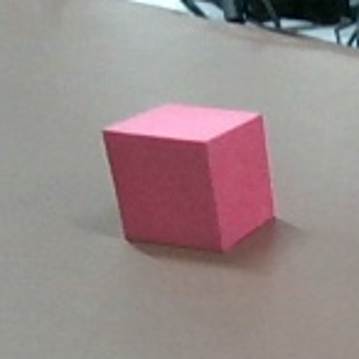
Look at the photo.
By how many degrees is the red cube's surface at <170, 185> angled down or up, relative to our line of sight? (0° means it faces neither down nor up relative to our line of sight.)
21° down
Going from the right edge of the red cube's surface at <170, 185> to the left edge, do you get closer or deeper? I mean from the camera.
deeper
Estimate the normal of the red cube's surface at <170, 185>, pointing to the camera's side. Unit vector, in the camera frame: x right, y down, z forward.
[-0.53, 0.30, -0.79]
